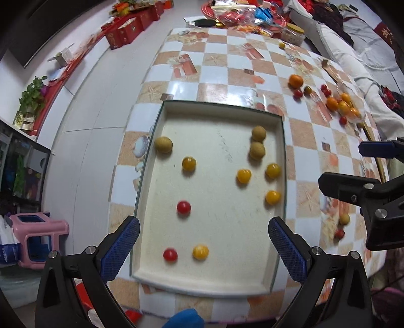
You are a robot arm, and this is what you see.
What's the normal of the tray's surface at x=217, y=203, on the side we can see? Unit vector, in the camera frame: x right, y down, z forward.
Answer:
[-0.02, -0.30, -0.95]
